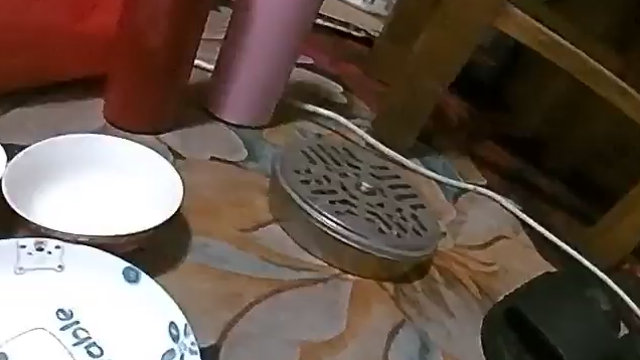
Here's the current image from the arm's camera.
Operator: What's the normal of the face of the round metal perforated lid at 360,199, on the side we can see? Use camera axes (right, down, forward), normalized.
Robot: x=0.39, y=-0.76, z=-0.52
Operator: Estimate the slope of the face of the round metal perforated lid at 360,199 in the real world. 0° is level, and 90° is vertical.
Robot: 1°
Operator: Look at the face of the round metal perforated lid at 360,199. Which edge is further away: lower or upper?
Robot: Upper
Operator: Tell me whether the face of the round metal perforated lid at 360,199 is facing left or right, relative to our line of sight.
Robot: Right
